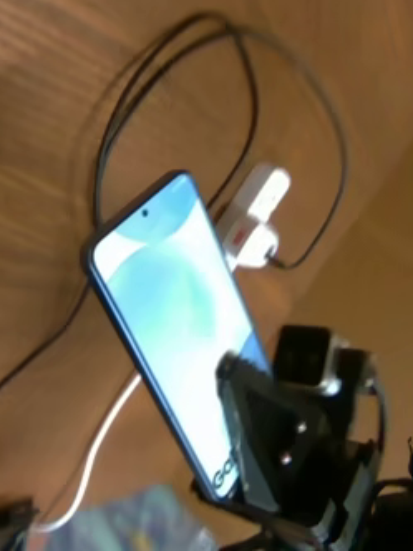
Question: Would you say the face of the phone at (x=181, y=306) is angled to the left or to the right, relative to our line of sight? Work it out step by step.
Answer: Normal (right, down, forward): (0.77, 0.04, -0.63)
Result: to the right

